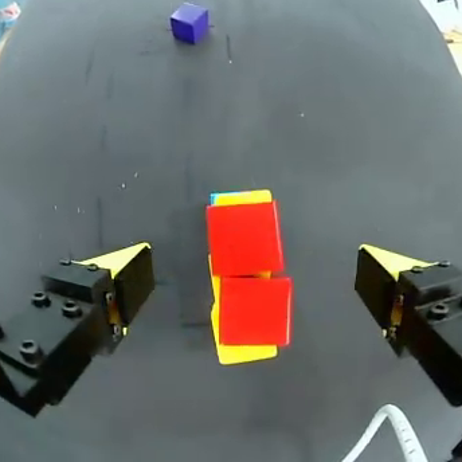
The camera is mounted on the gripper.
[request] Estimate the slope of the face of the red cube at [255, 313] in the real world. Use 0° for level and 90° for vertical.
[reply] 3 deg
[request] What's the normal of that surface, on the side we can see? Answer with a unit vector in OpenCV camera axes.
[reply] x=-0.02, y=-0.05, z=-1.00
